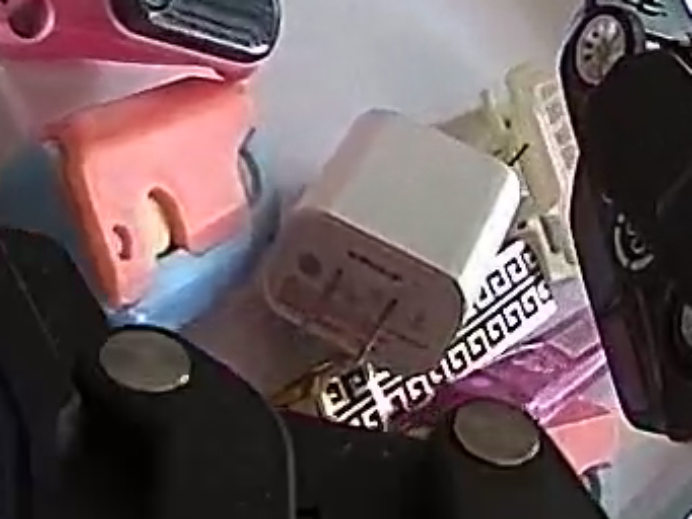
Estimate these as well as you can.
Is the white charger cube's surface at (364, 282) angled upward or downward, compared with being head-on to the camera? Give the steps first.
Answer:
Normal (right, down, forward): x=-0.31, y=0.49, z=-0.81
Result: Downward
